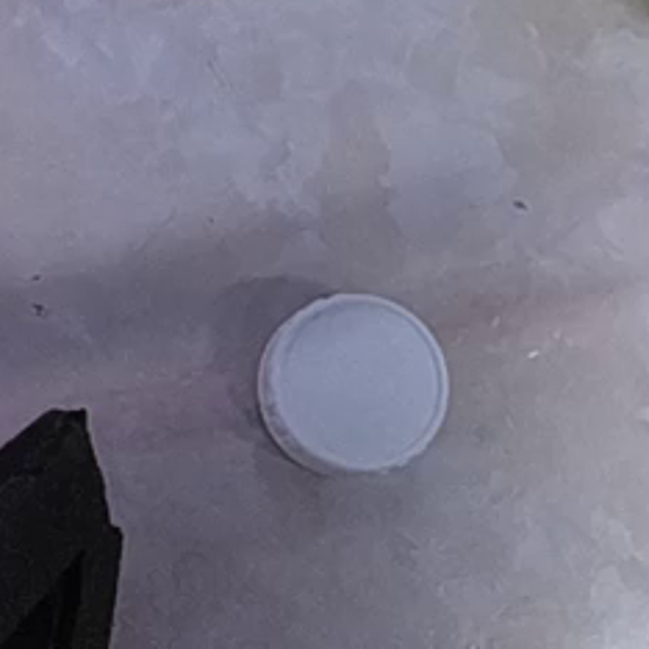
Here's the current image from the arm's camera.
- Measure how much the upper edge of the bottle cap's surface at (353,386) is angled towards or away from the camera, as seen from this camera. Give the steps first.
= Normal (right, down, forward): (0.22, -0.18, -0.96)
Result: 7° away
